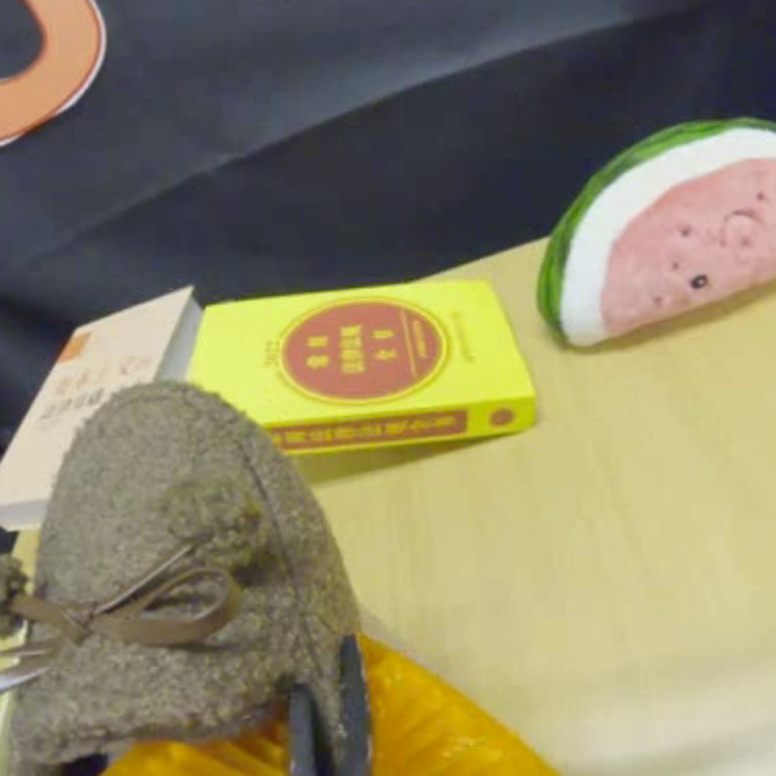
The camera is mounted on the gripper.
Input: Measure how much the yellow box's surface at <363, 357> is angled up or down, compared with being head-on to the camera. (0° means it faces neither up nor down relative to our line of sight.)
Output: 48 deg up
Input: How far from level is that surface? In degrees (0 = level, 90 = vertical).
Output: 17 deg
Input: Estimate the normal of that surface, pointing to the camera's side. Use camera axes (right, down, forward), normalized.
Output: x=-0.05, y=-0.70, z=-0.71
